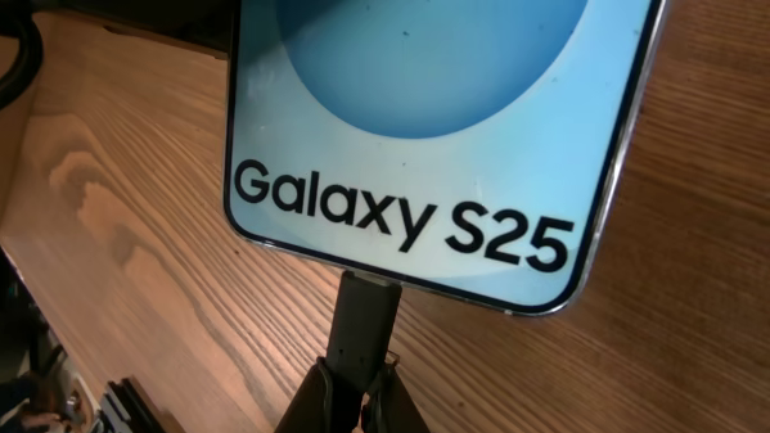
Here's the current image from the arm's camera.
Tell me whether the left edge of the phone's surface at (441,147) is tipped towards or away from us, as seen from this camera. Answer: Away
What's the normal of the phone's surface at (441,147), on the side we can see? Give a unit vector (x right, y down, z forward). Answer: (-0.31, 0.15, -0.94)
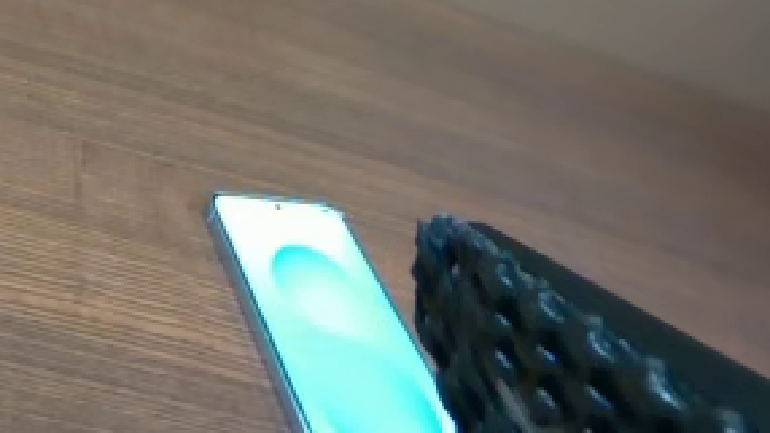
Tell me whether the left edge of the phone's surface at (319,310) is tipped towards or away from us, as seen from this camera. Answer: Towards
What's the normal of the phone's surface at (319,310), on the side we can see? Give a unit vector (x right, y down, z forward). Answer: (0.49, -0.67, -0.56)
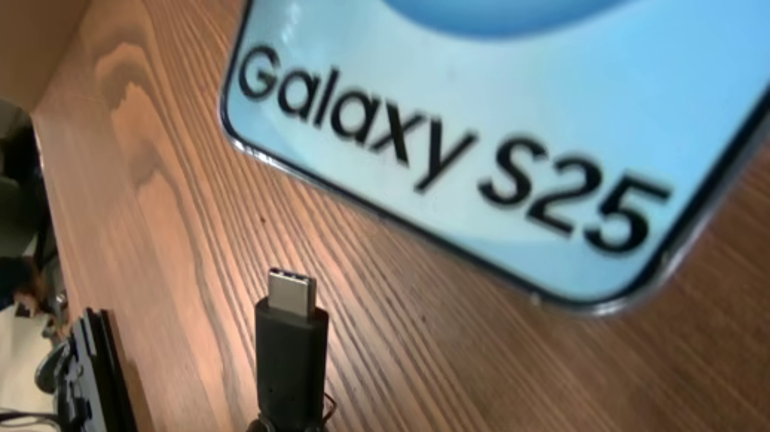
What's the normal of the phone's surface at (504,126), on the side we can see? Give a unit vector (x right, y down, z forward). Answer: (-0.43, 0.01, -0.90)
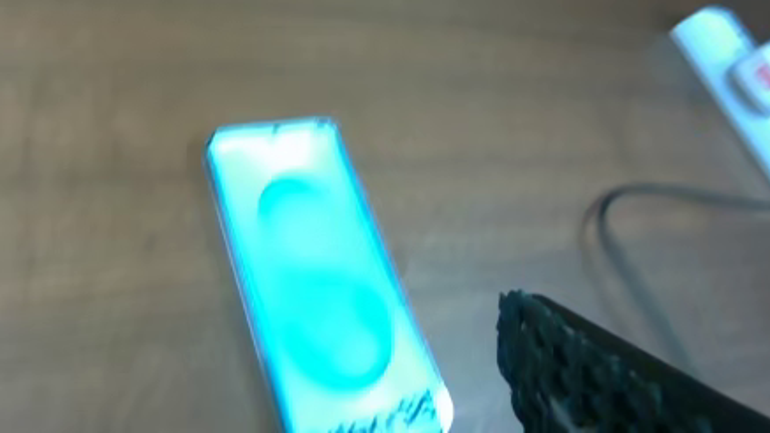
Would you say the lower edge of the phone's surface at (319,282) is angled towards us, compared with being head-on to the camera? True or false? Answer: True
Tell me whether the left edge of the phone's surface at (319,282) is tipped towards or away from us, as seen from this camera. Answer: Towards
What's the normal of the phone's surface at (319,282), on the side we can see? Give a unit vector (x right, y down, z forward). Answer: (0.50, -0.38, -0.78)
